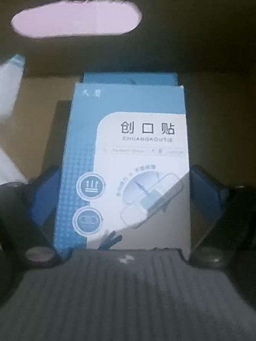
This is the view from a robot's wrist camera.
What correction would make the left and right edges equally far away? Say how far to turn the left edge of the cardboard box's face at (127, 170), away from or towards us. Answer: 0 degrees
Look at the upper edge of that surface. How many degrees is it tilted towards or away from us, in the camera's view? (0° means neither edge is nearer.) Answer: away from us by 13 degrees
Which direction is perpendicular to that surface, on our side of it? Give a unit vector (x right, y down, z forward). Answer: x=0.00, y=-0.23, z=-0.97
